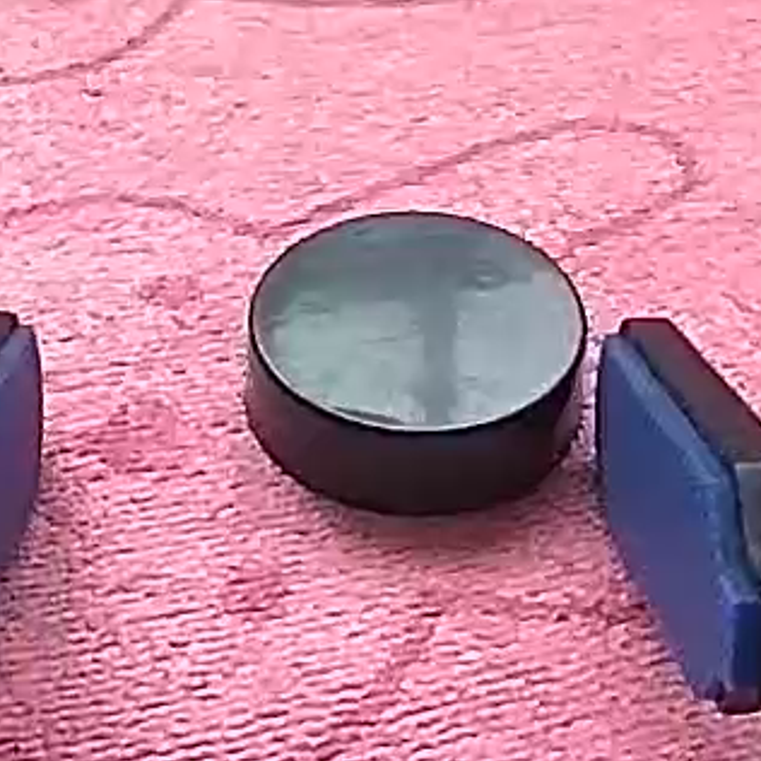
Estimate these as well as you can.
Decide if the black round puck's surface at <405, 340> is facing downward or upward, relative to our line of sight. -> up
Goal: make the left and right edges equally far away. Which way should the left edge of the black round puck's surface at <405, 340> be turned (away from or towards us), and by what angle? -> turn it away from us by 2 deg
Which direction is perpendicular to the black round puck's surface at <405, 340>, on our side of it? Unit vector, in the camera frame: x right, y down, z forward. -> (0.02, -0.72, -0.70)
